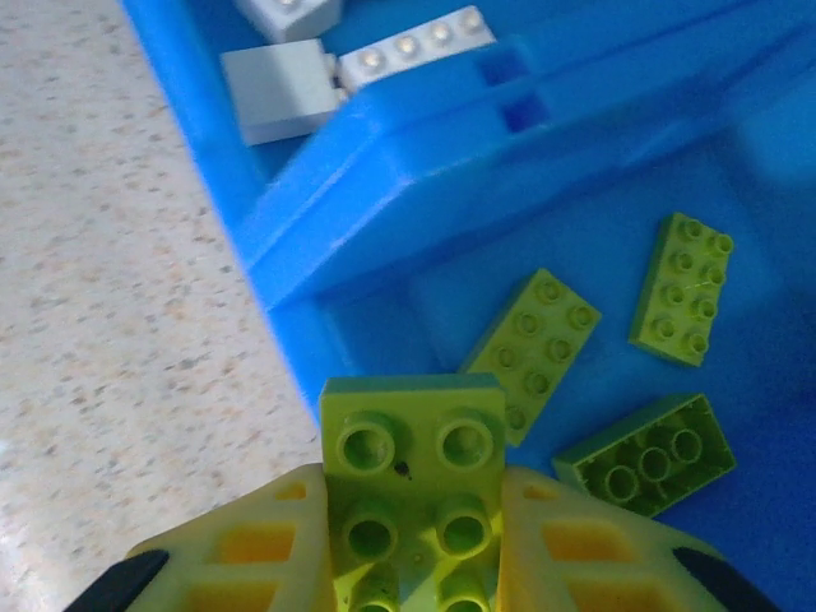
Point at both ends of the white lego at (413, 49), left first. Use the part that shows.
(339, 76) and (490, 20)

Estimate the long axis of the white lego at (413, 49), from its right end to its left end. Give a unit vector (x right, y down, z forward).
[-0.87, 0.44, -0.23]

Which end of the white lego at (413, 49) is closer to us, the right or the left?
left

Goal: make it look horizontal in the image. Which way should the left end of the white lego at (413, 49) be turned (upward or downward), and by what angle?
turn it 20 deg up

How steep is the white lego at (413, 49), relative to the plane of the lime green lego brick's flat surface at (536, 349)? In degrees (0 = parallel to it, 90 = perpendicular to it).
1 deg

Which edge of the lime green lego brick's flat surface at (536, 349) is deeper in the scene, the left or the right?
right

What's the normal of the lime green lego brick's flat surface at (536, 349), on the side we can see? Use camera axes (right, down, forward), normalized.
[0.18, -0.17, -0.97]

